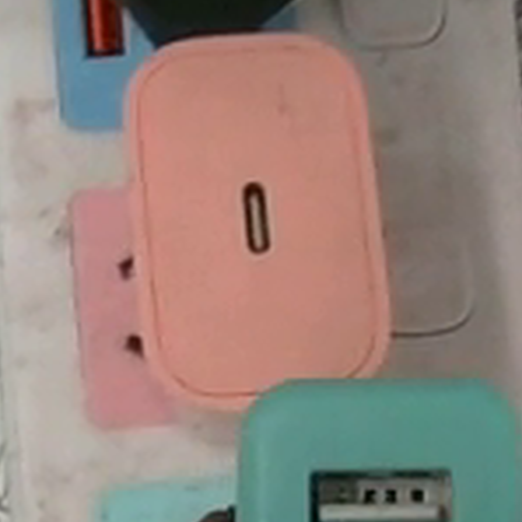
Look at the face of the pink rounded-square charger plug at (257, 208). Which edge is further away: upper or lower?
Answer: Upper
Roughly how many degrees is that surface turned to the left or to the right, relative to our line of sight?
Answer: Right by 1 degree
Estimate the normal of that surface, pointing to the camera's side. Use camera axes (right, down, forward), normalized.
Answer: x=0.03, y=-0.18, z=-0.98
